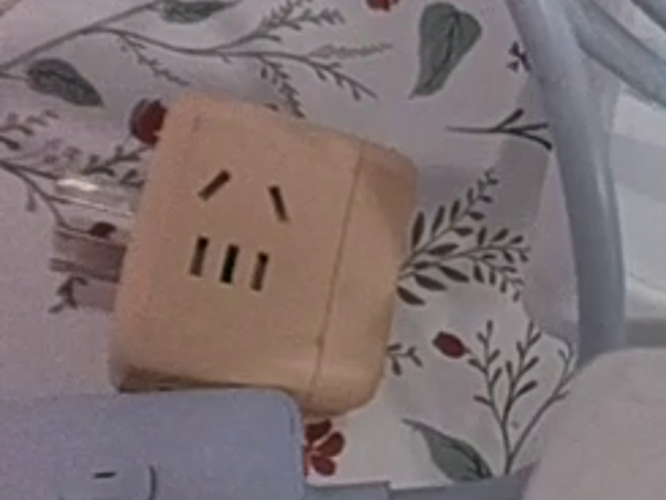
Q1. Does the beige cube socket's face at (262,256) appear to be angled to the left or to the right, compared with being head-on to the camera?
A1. right

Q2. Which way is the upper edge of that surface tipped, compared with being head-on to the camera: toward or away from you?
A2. away

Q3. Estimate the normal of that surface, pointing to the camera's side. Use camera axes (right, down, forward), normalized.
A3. x=0.23, y=-0.22, z=-0.95

